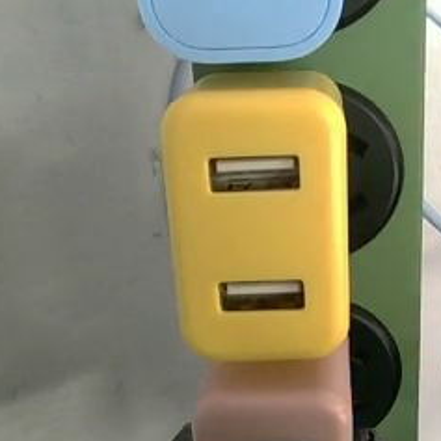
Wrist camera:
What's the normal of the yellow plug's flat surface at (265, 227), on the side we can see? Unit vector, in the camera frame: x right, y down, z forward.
[-0.09, 0.25, -0.96]
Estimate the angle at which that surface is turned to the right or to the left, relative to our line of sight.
left by 2°
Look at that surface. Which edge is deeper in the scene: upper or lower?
lower
